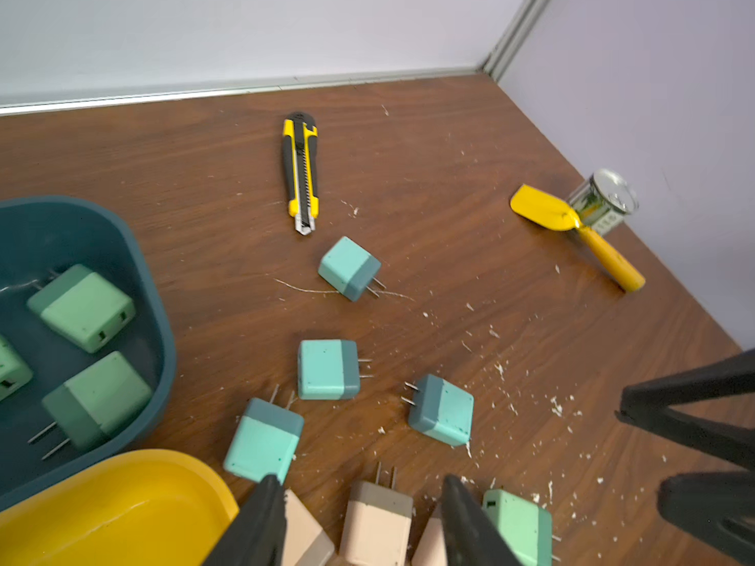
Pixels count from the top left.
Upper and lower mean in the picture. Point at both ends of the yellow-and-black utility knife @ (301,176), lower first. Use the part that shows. (304,234) and (297,111)
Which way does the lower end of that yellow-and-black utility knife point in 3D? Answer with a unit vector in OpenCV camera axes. [0.14, 0.90, -0.41]
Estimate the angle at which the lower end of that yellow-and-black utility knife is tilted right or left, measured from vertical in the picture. 3° right
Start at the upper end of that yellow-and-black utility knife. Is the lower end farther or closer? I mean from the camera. closer
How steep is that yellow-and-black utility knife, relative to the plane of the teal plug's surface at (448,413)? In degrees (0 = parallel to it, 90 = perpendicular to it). 2°
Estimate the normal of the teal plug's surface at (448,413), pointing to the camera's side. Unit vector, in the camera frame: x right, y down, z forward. [0.39, -0.47, -0.79]
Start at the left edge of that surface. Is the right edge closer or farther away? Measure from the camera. farther away
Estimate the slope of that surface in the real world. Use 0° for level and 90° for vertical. 3°
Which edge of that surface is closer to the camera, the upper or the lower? the lower edge
